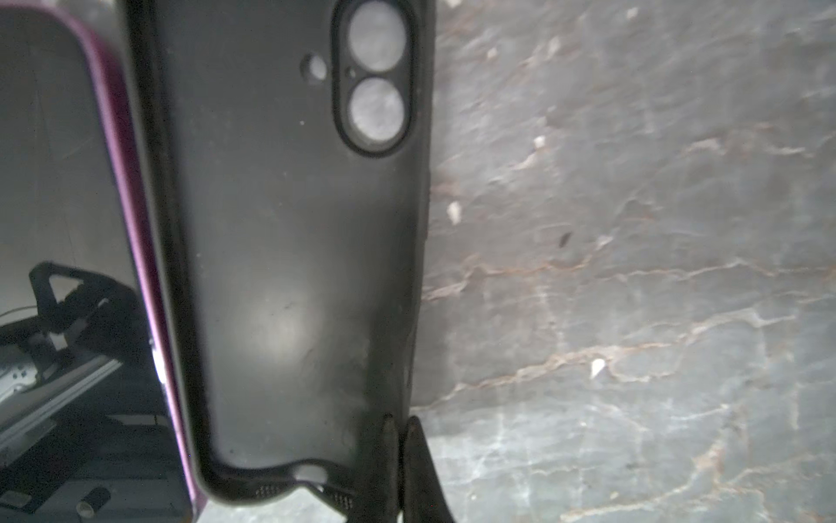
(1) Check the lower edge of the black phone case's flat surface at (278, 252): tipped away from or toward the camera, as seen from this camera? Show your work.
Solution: Normal (right, down, forward): x=0.10, y=0.22, z=-0.97
Result: Away
